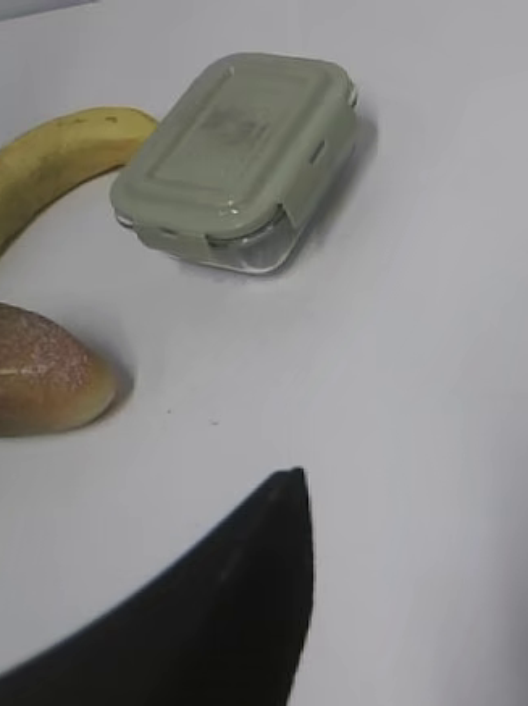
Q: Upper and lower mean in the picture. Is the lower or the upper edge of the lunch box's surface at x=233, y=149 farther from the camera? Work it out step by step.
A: Normal (right, down, forward): [-0.35, -0.55, -0.76]
Result: upper
